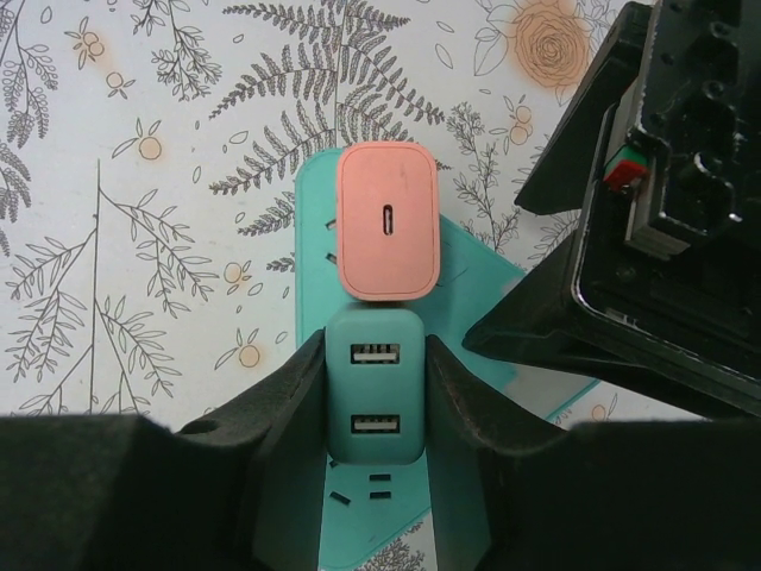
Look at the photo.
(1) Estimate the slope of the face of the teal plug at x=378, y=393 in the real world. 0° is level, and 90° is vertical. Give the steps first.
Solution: Normal (right, down, forward): (0.02, 0.02, -1.00)
Up: (0.26, -0.01, -0.97)
Result: 14°
